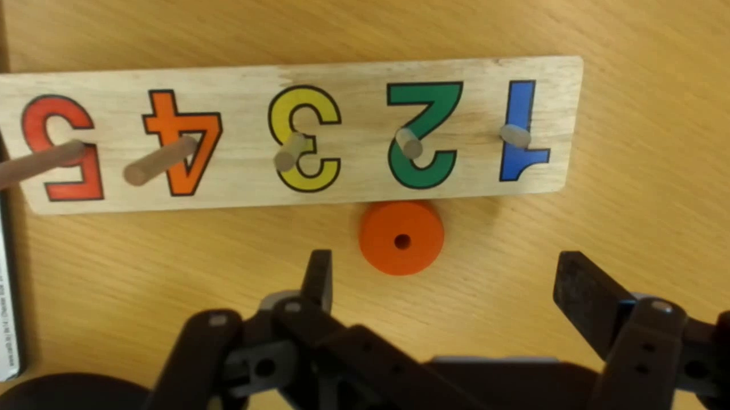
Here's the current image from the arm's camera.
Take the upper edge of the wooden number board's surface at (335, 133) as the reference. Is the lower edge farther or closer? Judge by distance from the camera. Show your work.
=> Normal (right, down, forward): (0.04, 0.37, -0.93)
Result: farther
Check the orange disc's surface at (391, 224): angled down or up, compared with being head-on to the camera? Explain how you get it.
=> Normal (right, down, forward): (0.03, 0.38, -0.93)
Result: down
